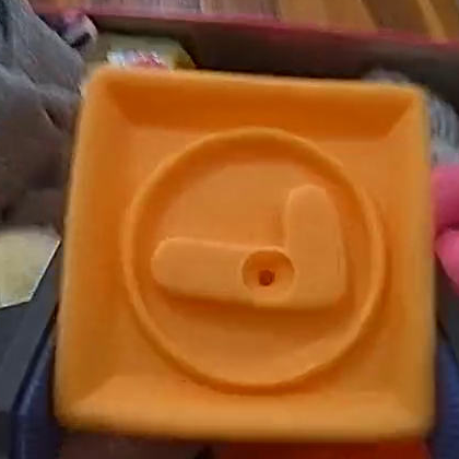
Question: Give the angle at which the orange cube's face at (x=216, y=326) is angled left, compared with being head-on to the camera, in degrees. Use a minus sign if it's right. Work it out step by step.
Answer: Normal (right, down, forward): [0.00, -0.20, -0.98]
Result: 1

